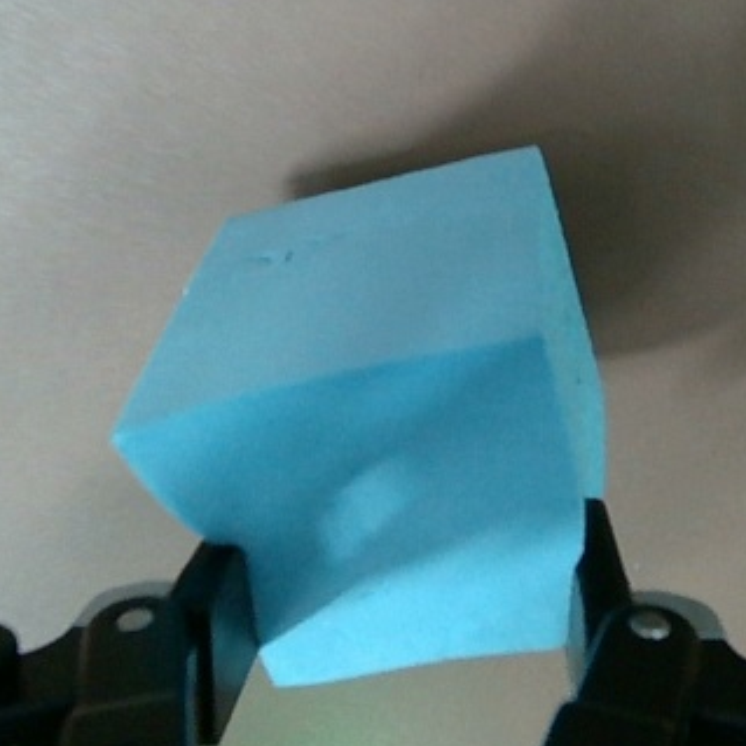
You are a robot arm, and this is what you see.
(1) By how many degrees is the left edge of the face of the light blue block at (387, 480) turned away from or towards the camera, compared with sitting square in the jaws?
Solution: Away by 1 degree.
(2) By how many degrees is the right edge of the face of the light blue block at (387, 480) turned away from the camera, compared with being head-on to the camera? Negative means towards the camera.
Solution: -6
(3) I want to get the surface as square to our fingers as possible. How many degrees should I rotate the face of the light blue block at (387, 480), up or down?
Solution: Turn it up by 24 degrees.
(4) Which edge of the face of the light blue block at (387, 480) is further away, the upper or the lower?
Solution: Lower.
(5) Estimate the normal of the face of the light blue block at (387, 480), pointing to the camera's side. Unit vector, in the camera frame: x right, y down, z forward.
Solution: (-0.10, 0.61, -0.79)
